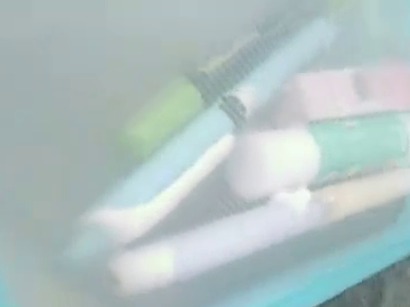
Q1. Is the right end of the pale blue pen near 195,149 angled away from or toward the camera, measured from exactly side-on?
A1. away

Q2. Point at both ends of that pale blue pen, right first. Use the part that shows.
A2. 330,19 and 77,263

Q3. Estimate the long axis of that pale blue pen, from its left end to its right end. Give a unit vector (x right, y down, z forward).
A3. (0.62, -0.59, 0.52)

